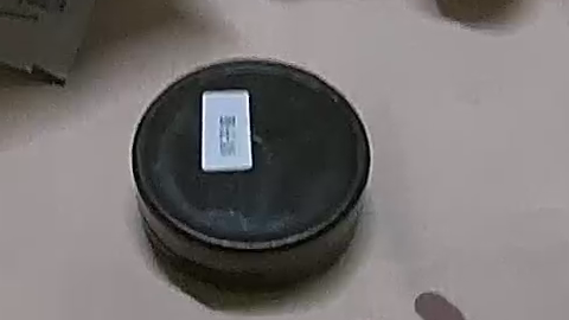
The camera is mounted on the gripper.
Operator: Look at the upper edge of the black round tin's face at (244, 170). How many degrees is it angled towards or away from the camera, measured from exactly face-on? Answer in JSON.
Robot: {"direction": "away", "degrees": 33}
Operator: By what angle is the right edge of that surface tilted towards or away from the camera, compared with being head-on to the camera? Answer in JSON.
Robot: {"direction": "none", "degrees": 0}
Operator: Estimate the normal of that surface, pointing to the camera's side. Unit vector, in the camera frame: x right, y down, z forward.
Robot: [0.05, -0.56, -0.83]
